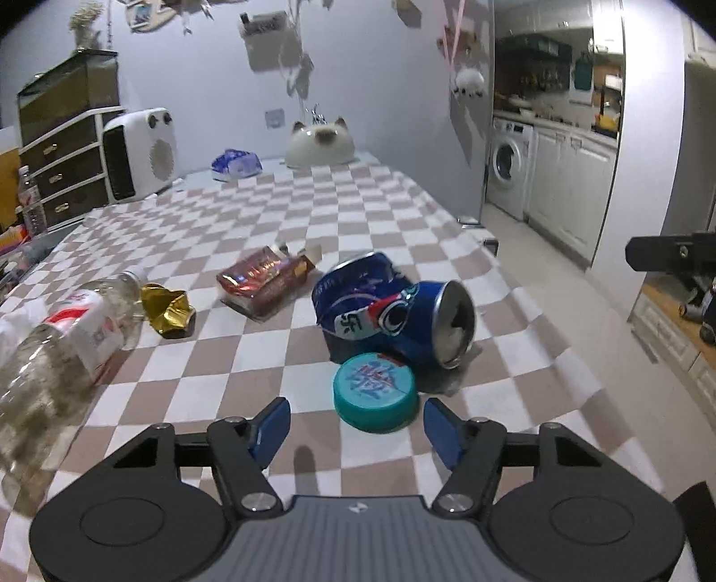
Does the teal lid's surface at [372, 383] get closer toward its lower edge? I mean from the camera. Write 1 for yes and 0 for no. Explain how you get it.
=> Normal (right, down, forward): x=-0.05, y=-0.81, z=-0.59
Result: 1
